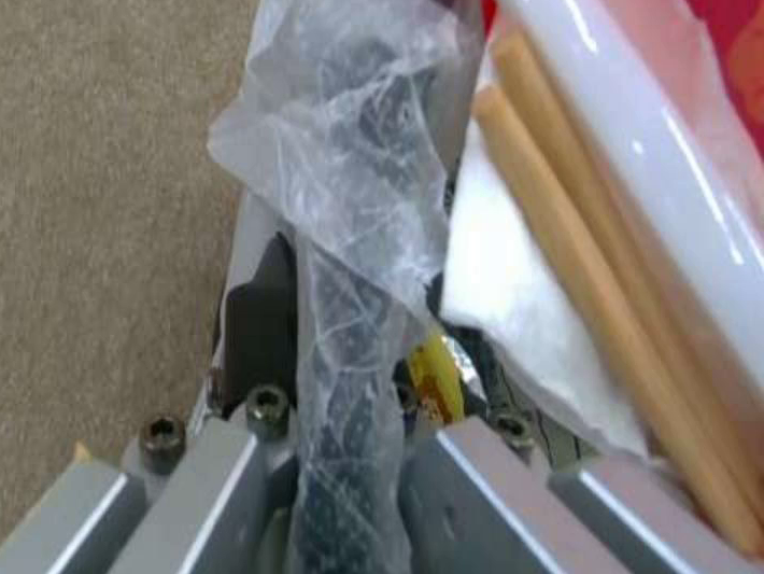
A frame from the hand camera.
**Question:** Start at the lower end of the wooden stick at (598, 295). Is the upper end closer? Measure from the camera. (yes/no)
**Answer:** yes

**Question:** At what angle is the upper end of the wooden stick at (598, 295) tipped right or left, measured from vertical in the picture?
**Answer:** 30 deg left

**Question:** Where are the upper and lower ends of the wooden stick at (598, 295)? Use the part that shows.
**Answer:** (480, 91) and (751, 557)

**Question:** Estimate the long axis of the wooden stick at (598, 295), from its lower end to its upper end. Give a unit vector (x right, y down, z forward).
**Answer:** x=-0.60, y=-0.78, z=-0.17

